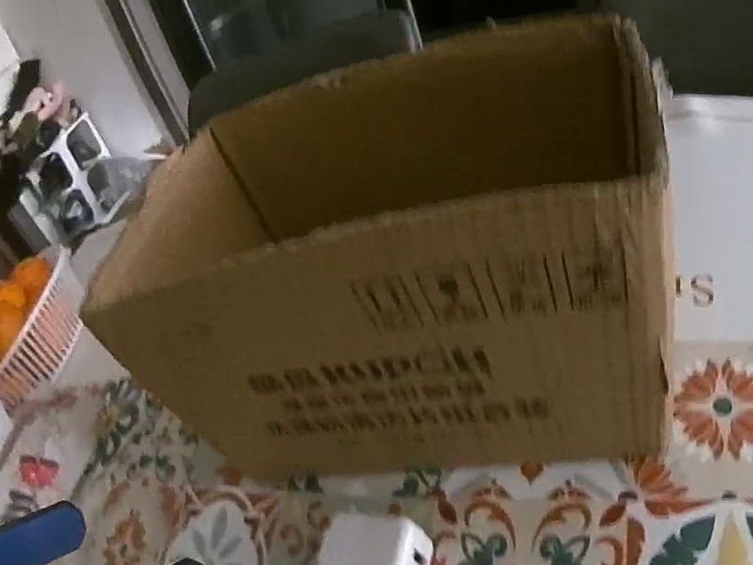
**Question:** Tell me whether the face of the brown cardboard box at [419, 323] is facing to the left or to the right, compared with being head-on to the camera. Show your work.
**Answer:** Normal (right, down, forward): (-0.23, 0.70, -0.67)
Result: To the left.

